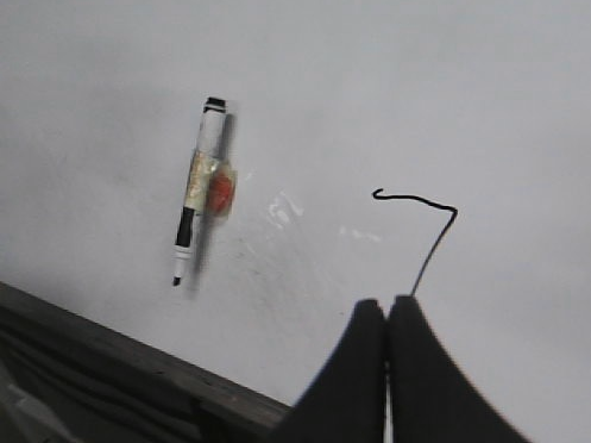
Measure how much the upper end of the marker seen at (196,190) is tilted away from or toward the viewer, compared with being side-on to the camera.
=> Toward by 11 degrees.
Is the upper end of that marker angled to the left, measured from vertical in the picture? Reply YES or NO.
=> NO
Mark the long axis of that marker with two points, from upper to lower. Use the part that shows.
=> (219,99) and (173,285)
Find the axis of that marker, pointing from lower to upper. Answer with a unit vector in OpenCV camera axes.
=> [0.24, -0.95, -0.20]
